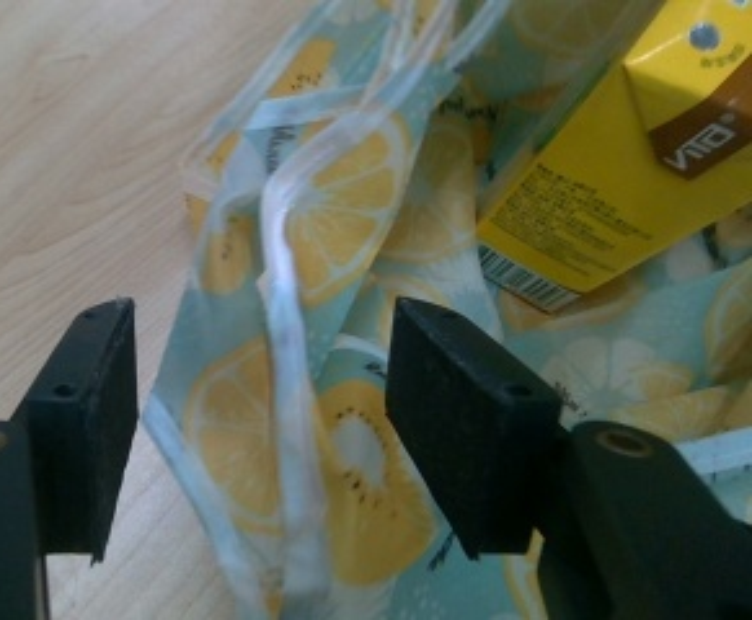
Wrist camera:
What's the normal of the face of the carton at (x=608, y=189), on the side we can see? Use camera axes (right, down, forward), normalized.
x=-0.45, y=0.81, z=-0.37
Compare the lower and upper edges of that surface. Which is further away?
The lower edge
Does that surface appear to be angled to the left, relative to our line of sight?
Yes
